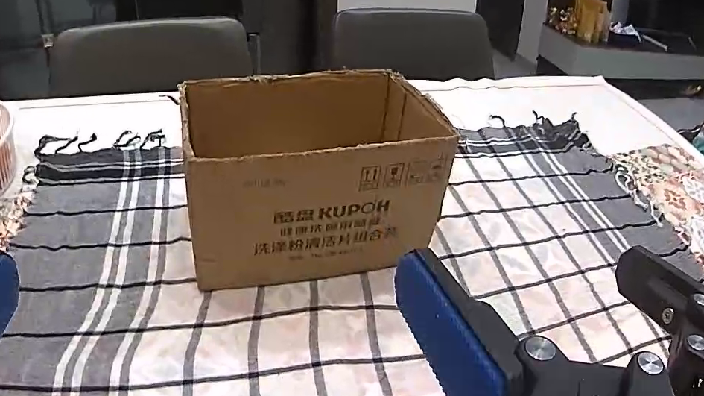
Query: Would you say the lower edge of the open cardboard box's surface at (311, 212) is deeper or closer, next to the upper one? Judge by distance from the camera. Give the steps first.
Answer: Normal (right, down, forward): (0.31, 0.62, -0.72)
Result: Deeper
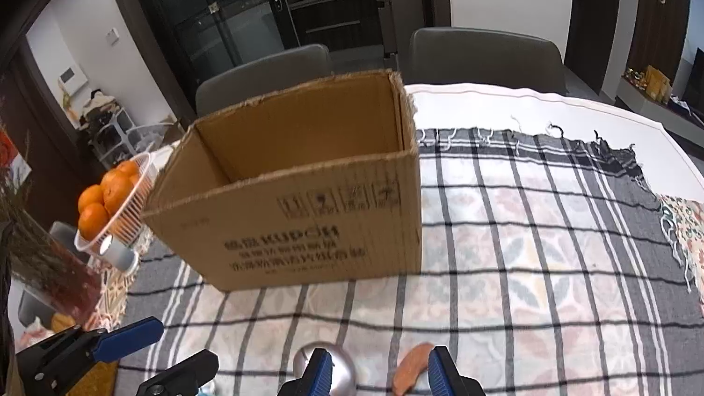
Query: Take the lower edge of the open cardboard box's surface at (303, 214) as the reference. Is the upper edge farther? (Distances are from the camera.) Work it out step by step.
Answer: Normal (right, down, forward): (-0.02, 0.73, -0.69)
Result: No
